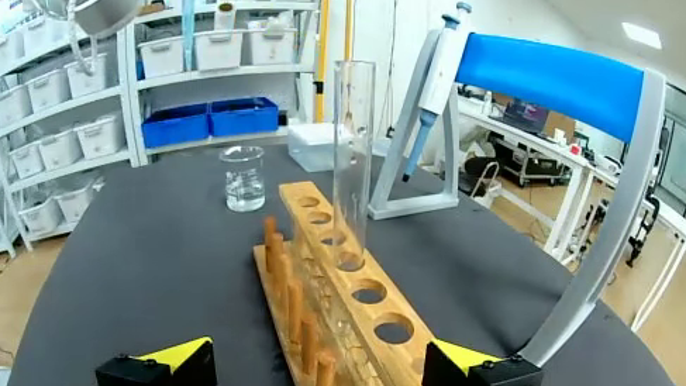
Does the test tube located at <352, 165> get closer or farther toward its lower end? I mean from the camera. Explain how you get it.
Ends: lower <348, 271>; upper <354, 60>
Axis, upper to lower (right, down, forward): (-0.02, 0.91, 0.42)
Result: Farther
